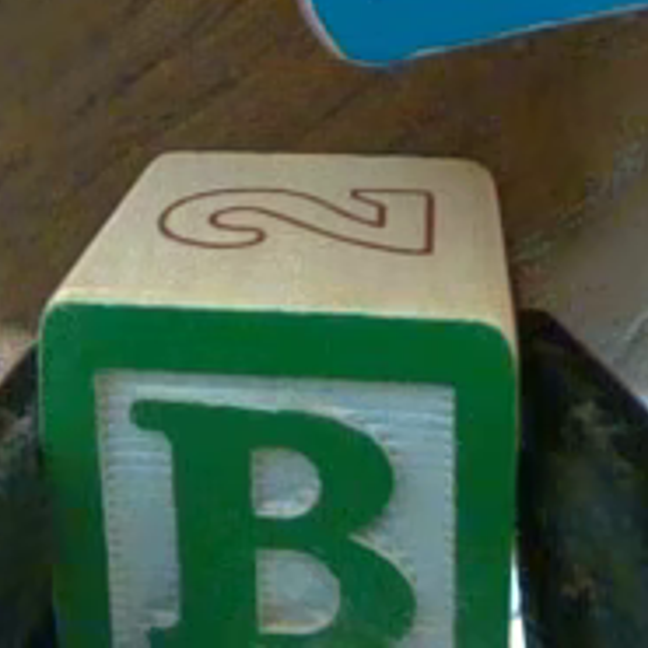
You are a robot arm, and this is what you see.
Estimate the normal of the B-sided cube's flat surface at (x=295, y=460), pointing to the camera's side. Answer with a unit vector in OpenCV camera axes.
[-0.08, 0.42, -0.90]
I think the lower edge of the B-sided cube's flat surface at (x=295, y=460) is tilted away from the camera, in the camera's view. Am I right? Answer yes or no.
yes
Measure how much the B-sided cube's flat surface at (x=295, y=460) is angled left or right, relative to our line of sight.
7 deg left
